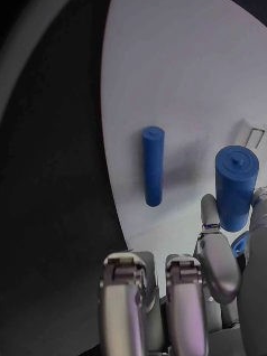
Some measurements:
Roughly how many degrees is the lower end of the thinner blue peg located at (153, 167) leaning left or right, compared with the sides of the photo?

Right by 1°.

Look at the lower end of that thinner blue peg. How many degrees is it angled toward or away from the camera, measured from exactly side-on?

Away by 38°.

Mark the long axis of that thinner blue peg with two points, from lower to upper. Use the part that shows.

(154, 206) and (154, 126)

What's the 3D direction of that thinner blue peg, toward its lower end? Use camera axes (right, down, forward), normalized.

(0.13, 0.77, 0.63)

